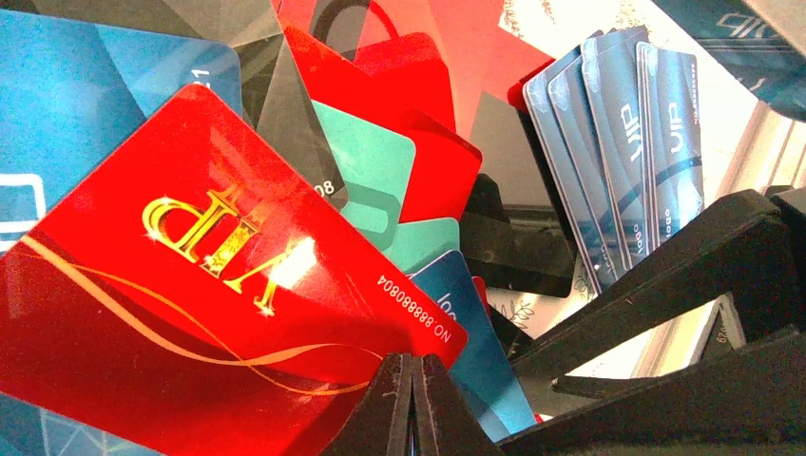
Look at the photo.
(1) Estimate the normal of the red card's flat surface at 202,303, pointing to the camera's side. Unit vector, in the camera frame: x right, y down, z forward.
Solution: x=0.55, y=0.16, z=-0.82
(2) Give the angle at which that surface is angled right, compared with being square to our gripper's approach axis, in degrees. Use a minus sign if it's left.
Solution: 35
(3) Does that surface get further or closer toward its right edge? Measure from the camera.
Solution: further
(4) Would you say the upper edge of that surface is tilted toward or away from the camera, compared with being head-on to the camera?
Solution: toward the camera
